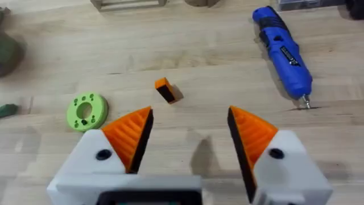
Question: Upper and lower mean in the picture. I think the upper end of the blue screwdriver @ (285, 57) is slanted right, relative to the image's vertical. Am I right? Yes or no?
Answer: No.

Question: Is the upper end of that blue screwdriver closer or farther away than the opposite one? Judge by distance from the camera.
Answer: Farther away.

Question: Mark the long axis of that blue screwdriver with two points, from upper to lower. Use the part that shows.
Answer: (262, 5) and (308, 108)

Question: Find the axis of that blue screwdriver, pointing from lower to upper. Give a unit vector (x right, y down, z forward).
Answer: (-0.18, -0.91, 0.37)

